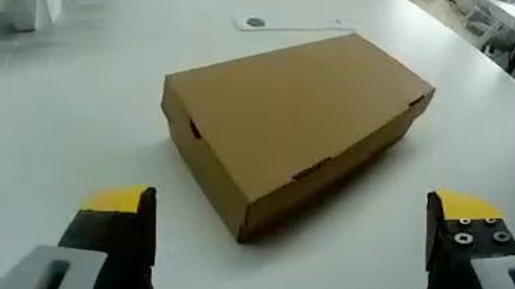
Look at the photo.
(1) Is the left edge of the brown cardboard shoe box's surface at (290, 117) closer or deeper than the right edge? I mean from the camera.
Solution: closer
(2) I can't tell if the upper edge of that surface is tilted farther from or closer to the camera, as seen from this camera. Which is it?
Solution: farther from the camera
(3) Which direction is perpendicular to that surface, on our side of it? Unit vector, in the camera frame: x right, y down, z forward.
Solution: (0.14, -0.64, -0.76)
